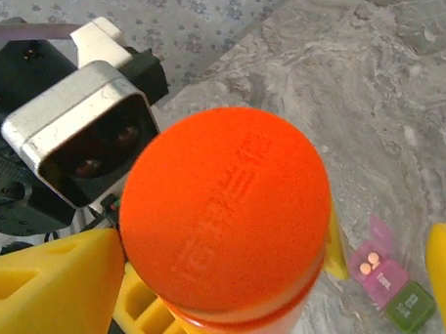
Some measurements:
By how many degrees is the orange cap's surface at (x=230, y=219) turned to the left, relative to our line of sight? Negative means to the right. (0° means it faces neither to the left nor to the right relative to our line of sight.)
4
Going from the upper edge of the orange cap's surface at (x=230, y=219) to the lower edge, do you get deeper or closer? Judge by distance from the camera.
closer
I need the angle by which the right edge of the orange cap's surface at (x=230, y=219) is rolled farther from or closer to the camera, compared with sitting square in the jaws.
farther from the camera by 2°
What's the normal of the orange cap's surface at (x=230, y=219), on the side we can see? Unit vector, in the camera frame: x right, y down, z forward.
[-0.08, -0.44, -0.89]
